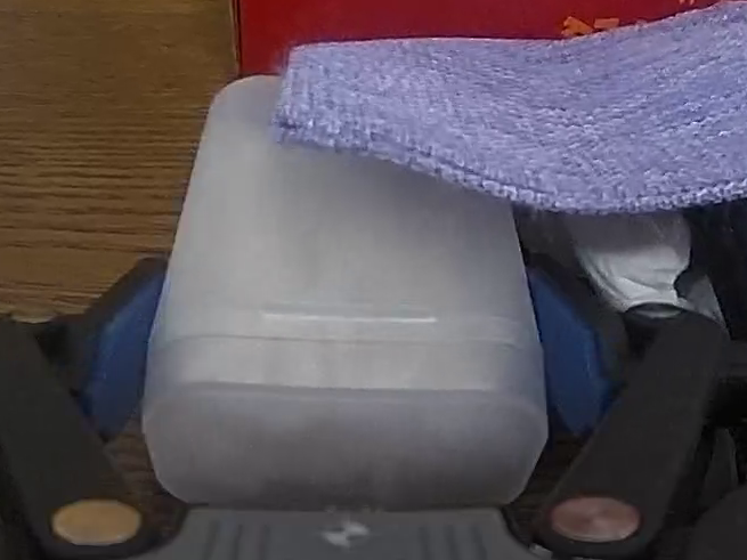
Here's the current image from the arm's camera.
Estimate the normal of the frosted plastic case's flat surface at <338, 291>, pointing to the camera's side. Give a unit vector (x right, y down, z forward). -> (0.09, -0.66, -0.74)
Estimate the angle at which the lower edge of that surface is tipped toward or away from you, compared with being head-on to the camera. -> Toward me by 41°
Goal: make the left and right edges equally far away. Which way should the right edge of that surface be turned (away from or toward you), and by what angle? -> Turn it toward me by 5°
